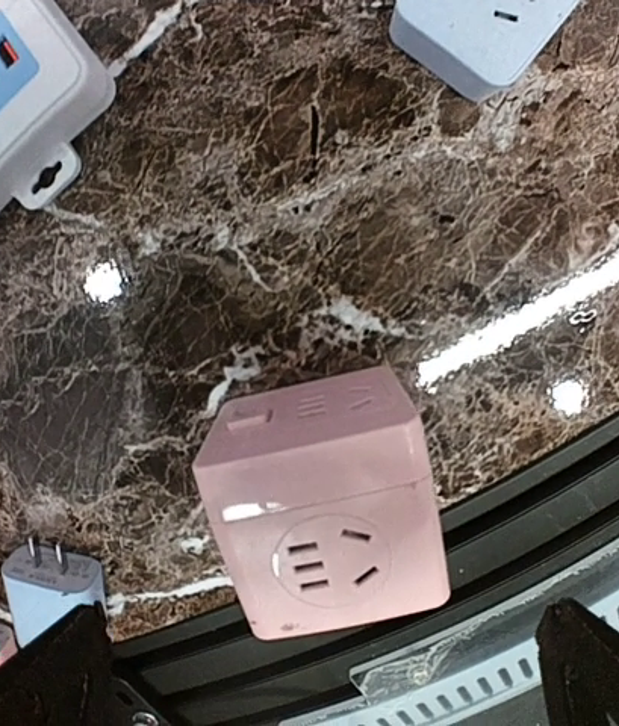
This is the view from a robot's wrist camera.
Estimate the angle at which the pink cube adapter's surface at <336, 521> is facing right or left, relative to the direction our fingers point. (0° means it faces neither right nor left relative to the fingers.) 0 degrees
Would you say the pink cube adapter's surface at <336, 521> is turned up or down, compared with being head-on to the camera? Down
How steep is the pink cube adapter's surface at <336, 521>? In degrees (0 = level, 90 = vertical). 1 degree
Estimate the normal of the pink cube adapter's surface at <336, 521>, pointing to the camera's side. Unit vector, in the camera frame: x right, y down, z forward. [-0.02, 0.21, -0.98]
